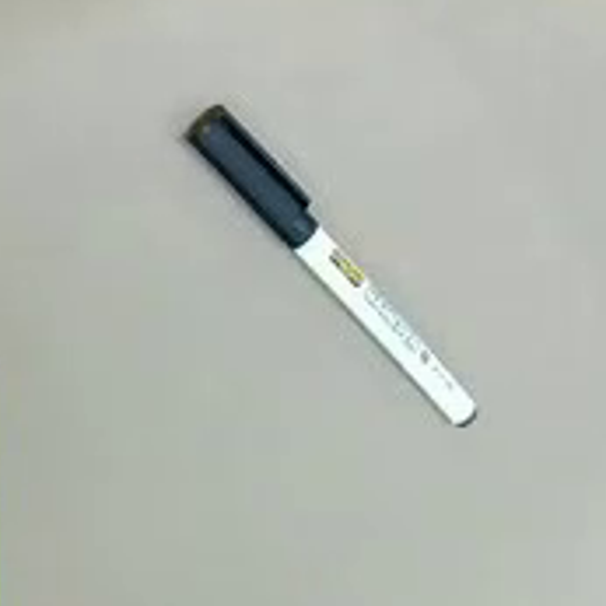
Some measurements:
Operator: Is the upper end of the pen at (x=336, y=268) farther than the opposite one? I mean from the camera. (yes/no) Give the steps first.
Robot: Ends: upper (x=198, y=119); lower (x=467, y=422)
Axis, lower to upper (right, down, forward): [-0.63, -0.69, -0.36]
Result: no
